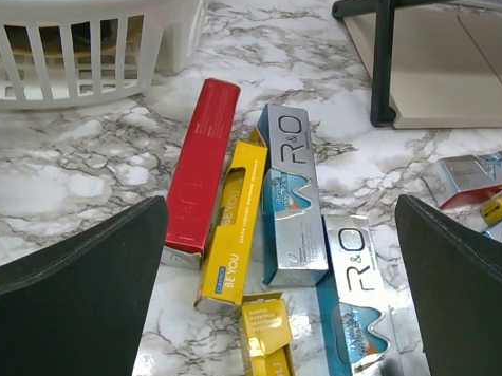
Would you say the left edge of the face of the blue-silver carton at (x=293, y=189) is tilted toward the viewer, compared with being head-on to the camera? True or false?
true
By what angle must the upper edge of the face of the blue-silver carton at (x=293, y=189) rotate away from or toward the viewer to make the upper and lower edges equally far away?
turn it toward the viewer by 30°
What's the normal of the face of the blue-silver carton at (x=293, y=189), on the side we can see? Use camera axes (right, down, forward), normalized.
x=0.19, y=-0.48, z=-0.86
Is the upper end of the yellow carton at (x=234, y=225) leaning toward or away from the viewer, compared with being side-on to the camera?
away from the viewer
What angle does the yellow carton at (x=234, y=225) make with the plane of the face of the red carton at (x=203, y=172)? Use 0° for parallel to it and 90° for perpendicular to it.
3°
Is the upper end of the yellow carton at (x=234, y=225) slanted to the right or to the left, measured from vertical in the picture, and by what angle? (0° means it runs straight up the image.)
to the right by 12°
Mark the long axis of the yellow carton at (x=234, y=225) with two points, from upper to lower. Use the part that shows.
(x=251, y=143) and (x=216, y=313)
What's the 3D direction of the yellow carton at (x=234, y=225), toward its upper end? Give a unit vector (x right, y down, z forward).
x=0.16, y=-0.82, z=0.55
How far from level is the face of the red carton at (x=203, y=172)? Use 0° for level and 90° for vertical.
1°
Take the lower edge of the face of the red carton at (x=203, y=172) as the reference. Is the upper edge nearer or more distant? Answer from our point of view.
more distant
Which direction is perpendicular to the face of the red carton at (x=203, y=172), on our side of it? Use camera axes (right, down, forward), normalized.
x=0.22, y=-0.47, z=-0.85
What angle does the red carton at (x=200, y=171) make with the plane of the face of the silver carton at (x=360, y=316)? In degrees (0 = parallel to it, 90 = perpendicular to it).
1°
